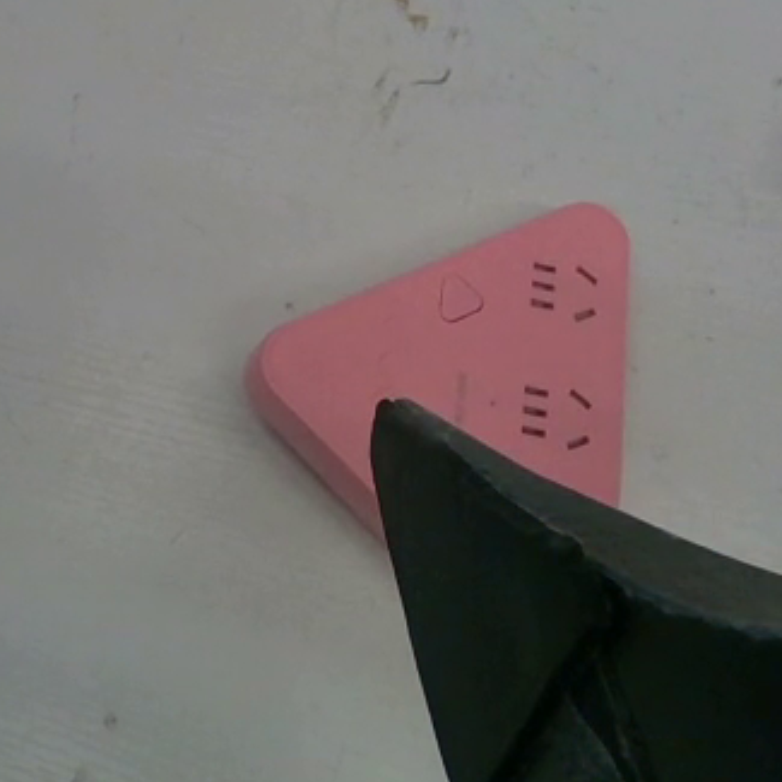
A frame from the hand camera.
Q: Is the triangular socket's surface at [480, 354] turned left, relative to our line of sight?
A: no
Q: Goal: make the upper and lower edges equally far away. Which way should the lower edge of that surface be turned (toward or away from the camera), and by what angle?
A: turn it away from the camera by 14°
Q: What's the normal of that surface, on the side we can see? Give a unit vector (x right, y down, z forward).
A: (0.30, -0.19, -0.94)
